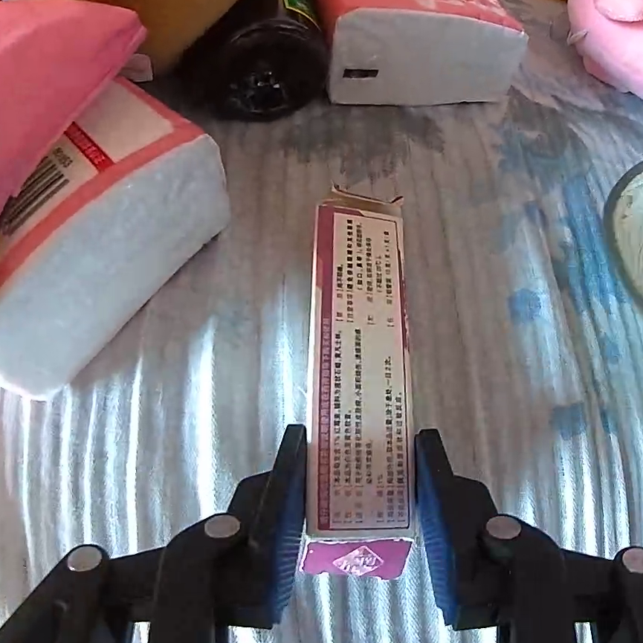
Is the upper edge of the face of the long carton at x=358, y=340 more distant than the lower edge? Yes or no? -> yes
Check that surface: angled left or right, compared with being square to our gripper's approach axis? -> right
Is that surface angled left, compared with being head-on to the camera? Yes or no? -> no
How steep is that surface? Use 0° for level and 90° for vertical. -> 7°
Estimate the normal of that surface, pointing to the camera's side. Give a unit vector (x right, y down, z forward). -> x=0.14, y=-0.47, z=-0.87
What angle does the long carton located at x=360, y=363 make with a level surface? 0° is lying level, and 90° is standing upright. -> 5°
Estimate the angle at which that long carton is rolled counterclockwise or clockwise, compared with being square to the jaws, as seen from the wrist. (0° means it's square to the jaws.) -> 1° counterclockwise
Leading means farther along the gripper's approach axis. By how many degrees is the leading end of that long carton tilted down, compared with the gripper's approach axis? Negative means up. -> -47
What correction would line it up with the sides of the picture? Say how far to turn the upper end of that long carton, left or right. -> turn it 1° right
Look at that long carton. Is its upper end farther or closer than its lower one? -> farther
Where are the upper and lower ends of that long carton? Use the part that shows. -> x=356, y=190 and x=363, y=537
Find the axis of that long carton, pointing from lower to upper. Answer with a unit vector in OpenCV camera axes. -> x=0.02, y=-0.88, z=0.47
